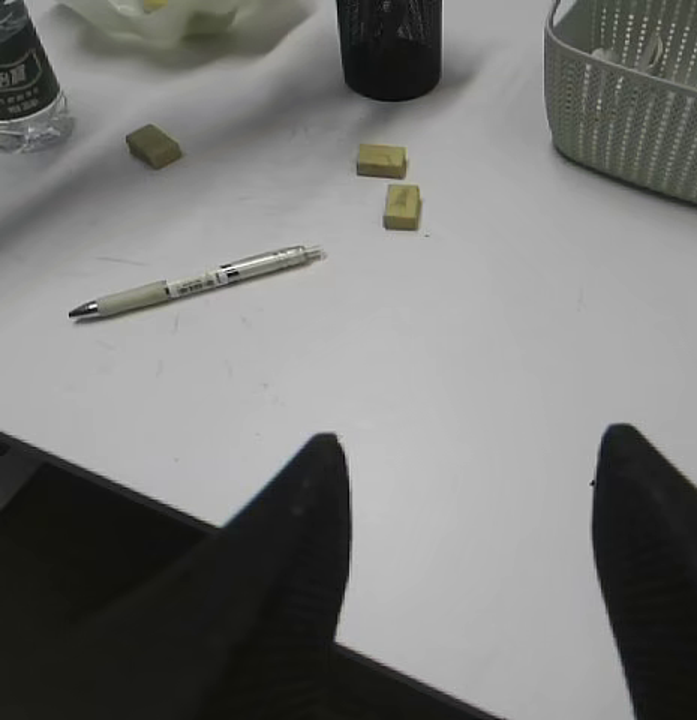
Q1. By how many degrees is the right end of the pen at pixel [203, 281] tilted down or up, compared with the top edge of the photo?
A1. 15 degrees up.

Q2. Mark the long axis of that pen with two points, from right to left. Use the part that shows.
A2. [323, 249] and [70, 316]

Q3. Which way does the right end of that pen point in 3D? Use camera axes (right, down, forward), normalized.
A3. (0.95, -0.30, 0.10)

